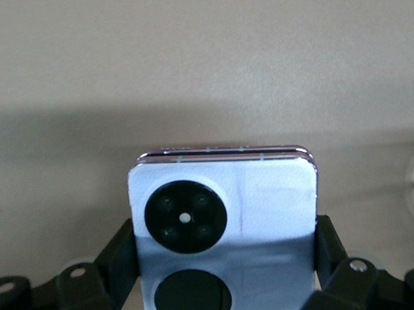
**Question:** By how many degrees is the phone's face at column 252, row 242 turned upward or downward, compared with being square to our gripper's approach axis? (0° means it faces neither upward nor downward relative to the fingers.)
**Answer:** 4 degrees down

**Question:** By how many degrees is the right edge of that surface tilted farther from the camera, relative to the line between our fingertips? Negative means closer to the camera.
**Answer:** 4

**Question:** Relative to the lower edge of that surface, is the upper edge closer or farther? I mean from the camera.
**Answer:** closer

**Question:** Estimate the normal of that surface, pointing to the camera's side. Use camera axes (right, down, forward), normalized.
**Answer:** [-0.04, 0.32, -0.95]

